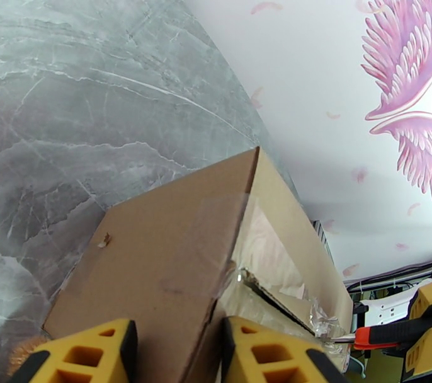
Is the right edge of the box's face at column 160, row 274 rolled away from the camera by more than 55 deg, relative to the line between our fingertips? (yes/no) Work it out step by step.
Normal (right, down, forward): (-0.60, -0.62, -0.50)
Line between the fingertips: (0.99, 0.01, 0.15)
Result: No.
